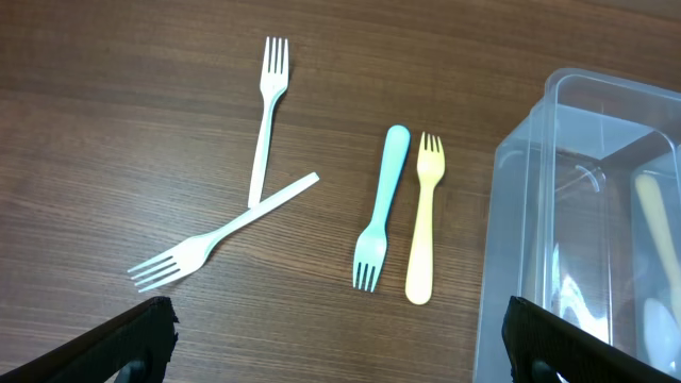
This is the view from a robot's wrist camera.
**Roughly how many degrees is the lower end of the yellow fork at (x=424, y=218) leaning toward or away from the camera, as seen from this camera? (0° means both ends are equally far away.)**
toward by 16°

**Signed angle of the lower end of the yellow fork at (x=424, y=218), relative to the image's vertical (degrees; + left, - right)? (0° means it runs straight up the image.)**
5

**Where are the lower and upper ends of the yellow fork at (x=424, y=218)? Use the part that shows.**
(x=417, y=304) and (x=432, y=133)

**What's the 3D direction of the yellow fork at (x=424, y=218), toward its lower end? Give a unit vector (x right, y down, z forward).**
[-0.16, 0.94, -0.30]

